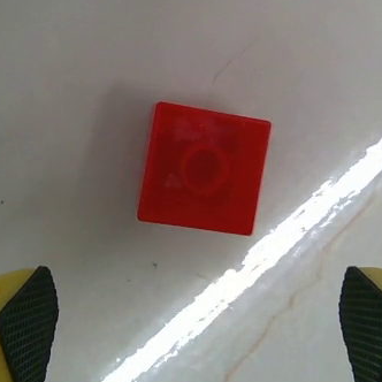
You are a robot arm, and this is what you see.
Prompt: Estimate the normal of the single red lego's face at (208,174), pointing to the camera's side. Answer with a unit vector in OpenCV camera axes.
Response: x=0.13, y=0.22, z=-0.97

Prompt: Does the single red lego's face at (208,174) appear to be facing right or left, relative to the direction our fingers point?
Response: Right

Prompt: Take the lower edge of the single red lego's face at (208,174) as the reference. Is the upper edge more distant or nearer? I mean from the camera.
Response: Nearer

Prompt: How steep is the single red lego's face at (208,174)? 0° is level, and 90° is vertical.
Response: 3°

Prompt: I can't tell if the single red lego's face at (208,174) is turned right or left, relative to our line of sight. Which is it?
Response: Right

